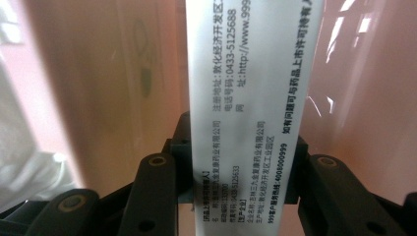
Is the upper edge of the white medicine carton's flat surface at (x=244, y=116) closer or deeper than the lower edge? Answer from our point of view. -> Closer
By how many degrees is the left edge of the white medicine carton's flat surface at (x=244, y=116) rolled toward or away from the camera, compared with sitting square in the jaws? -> Away by 3°
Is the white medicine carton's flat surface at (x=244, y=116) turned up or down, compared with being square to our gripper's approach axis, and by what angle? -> Down by 7°
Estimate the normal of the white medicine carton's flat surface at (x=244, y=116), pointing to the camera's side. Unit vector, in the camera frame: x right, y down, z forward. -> x=-0.05, y=0.43, z=-0.90
